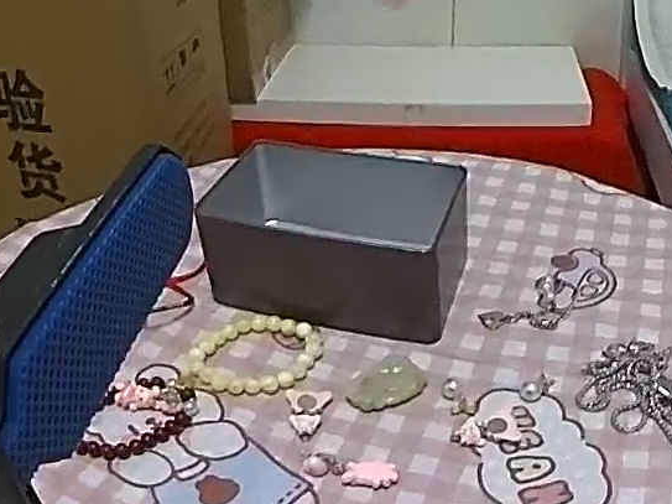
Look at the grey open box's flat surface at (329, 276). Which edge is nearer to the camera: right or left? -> Right
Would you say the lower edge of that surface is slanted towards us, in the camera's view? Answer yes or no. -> No
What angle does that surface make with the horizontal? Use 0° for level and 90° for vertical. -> 88°
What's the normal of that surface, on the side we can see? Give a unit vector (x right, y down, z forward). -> [-0.33, 0.56, -0.76]
